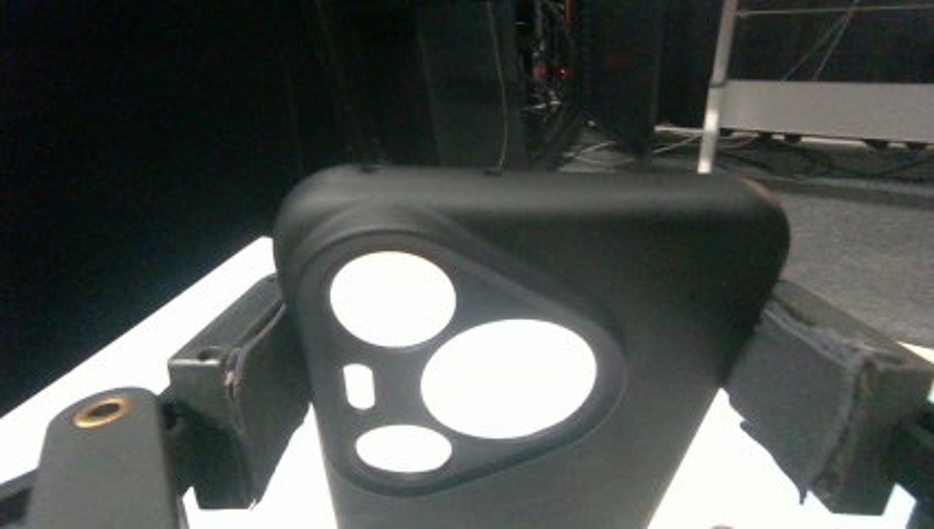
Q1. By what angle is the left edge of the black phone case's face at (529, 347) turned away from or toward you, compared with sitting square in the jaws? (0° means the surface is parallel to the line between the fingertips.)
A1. toward me by 4°

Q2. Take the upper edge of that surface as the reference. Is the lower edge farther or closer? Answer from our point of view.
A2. farther

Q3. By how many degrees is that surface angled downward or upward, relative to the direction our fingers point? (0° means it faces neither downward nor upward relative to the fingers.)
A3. downward by 9°

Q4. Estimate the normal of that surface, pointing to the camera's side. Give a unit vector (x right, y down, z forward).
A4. (0.07, 0.45, -0.89)

